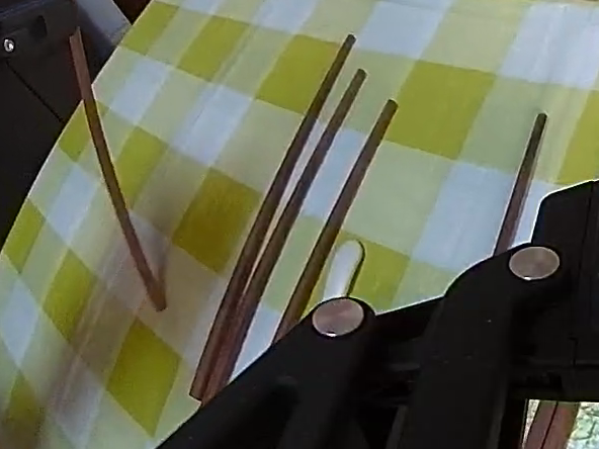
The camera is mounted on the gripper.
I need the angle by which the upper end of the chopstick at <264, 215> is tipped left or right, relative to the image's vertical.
24 deg right
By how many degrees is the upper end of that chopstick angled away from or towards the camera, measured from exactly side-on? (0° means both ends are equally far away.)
12 deg away
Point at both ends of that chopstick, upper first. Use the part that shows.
<354, 34> and <195, 399>
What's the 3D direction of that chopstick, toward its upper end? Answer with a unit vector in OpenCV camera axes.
(0.42, -0.89, 0.20)
